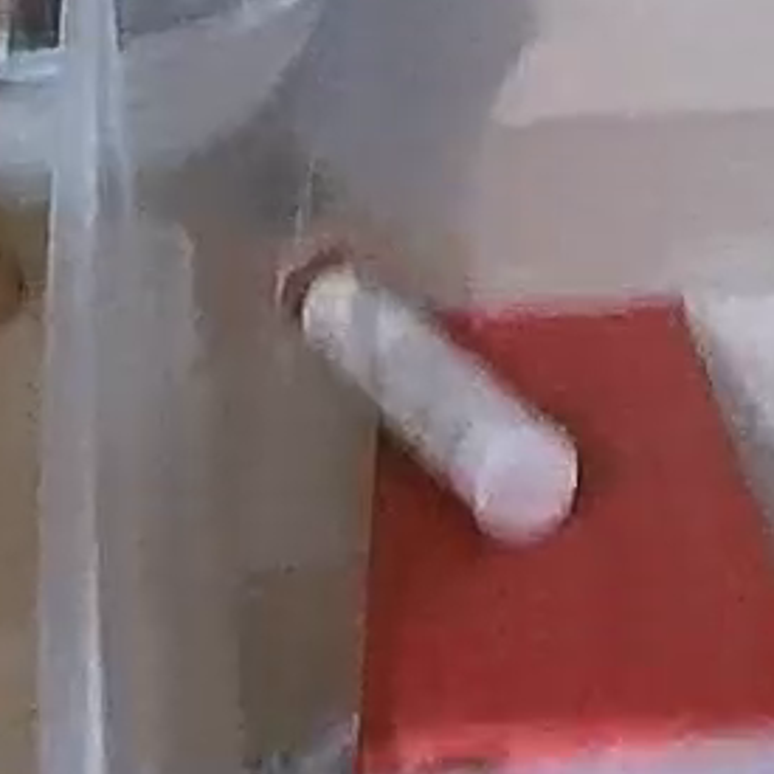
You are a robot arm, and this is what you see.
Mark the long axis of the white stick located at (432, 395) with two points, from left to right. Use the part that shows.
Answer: (300, 267) and (564, 522)
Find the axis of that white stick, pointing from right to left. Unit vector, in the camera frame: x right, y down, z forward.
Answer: (-0.40, -0.40, 0.82)
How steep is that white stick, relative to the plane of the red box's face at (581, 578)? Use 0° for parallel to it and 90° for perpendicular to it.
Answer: 1°
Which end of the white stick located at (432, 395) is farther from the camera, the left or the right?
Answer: Left
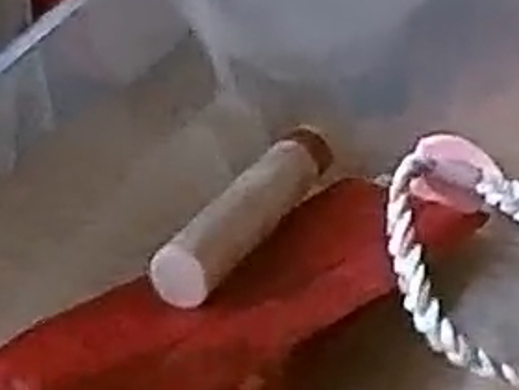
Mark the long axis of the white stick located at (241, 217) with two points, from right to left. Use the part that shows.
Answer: (323, 138) and (161, 297)
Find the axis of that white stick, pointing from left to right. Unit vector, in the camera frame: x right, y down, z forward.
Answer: (0.43, -0.40, 0.81)
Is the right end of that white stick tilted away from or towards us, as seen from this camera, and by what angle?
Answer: Away by 53°
